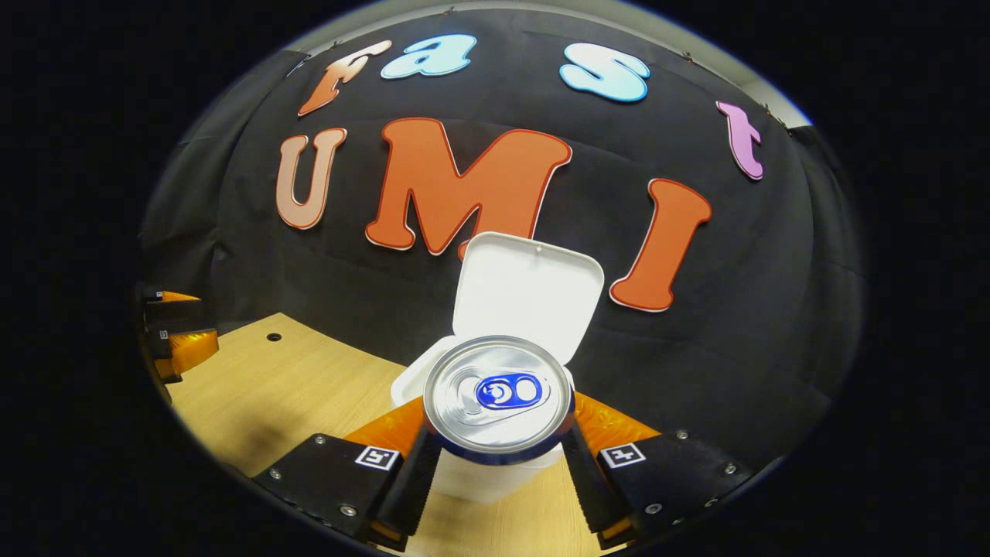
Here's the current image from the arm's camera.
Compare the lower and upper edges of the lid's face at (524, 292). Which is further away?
lower
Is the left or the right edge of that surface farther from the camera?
left
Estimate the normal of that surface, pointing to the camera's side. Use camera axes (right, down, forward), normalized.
[-0.26, 0.18, -0.95]
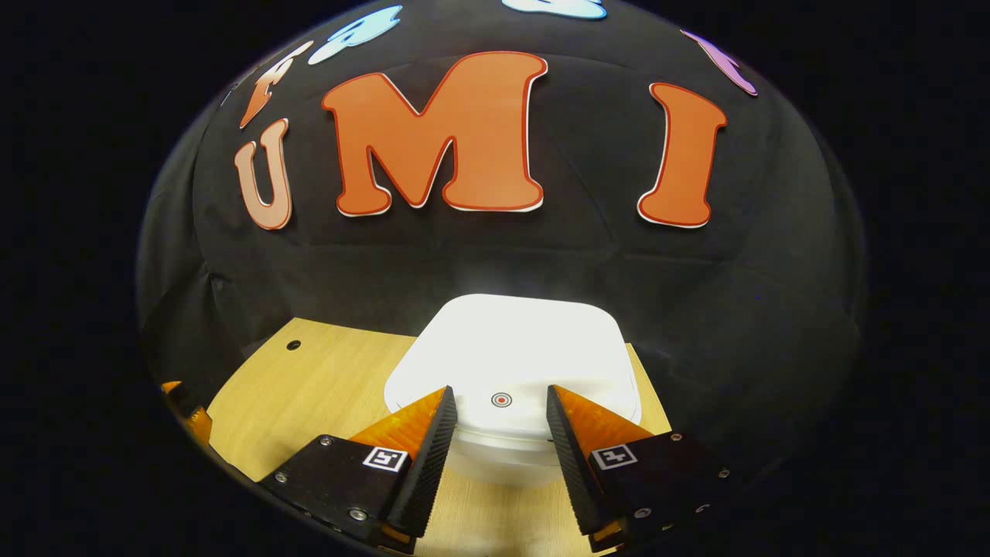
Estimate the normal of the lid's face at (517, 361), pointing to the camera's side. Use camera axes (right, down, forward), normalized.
[0.00, -0.91, -0.42]
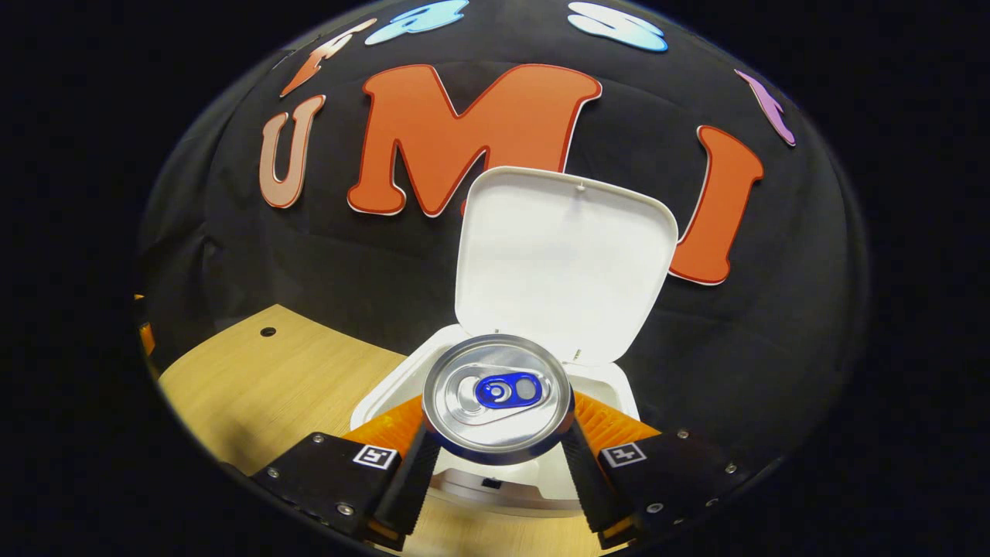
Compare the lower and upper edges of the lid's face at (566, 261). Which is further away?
lower
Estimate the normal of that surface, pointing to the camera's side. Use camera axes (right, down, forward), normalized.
[-0.32, 0.28, -0.91]
